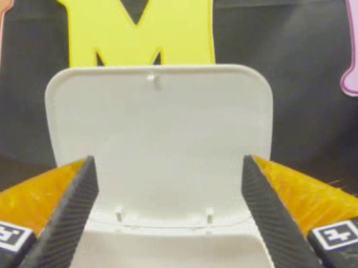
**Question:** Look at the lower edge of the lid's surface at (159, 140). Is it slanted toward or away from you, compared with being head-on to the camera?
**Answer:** Away

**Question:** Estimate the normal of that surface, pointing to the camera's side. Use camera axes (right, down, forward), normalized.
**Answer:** [-0.04, 0.42, -0.91]

